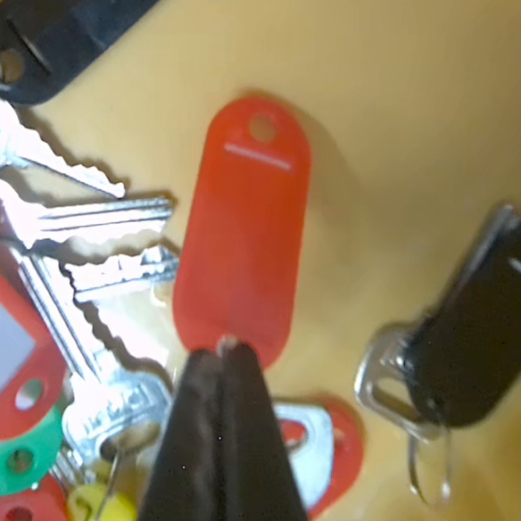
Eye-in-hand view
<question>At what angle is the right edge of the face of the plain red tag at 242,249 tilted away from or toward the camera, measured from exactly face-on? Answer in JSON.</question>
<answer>{"direction": "away", "degrees": 5}</answer>
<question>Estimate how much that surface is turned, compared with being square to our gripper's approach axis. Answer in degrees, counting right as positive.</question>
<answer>3</answer>
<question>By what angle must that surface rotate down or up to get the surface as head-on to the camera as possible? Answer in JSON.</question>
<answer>{"turn": "up", "degrees": 7}</answer>
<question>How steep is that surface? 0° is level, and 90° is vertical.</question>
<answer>17 deg</answer>
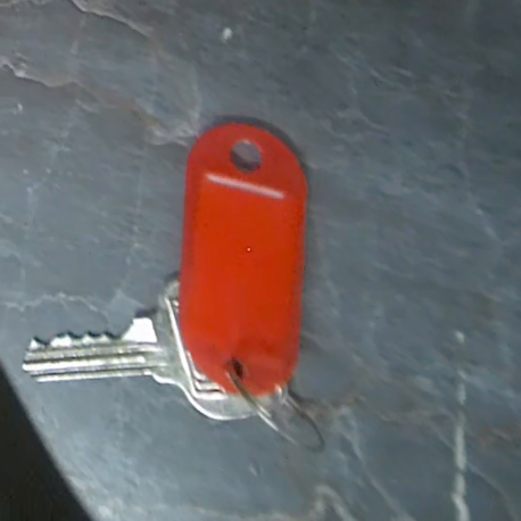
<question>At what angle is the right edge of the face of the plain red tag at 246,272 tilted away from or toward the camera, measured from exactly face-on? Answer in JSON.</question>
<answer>{"direction": "away", "degrees": 2}</answer>
